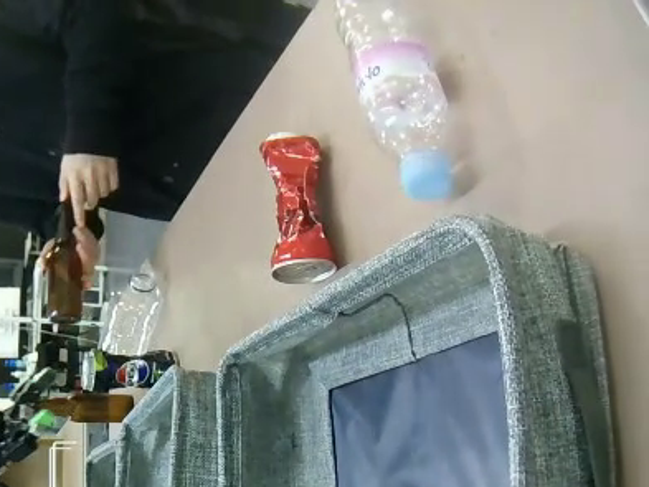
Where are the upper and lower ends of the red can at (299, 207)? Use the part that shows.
(290, 132) and (306, 282)
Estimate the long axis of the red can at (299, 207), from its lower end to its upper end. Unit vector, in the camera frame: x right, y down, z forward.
x=-0.08, y=-0.87, z=0.48
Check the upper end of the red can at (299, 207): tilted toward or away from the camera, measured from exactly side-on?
Away from the camera.
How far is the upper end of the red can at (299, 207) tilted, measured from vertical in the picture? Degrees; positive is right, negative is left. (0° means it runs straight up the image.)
-6
